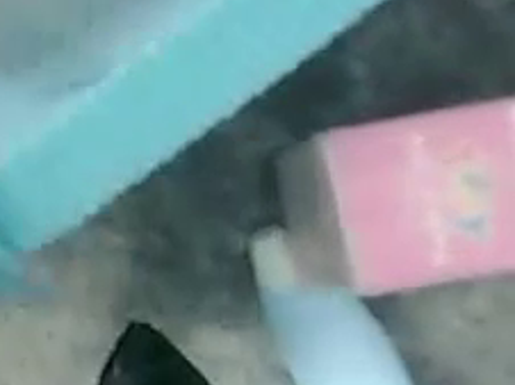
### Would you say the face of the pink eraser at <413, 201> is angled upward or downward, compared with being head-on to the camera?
Downward.

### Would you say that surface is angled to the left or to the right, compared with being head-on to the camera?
To the right.

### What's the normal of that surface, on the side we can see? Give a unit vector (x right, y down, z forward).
x=0.27, y=0.27, z=-0.92

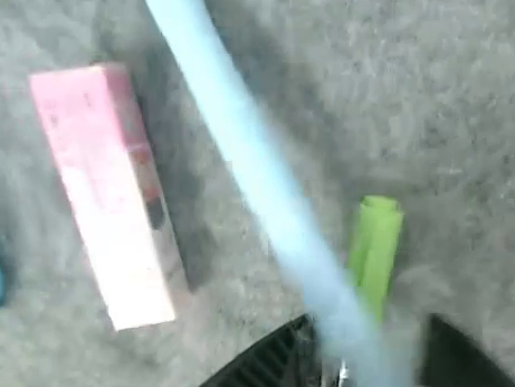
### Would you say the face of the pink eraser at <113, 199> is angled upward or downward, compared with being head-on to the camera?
Downward.

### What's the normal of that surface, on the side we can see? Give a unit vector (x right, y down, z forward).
x=-0.20, y=0.20, z=-0.96

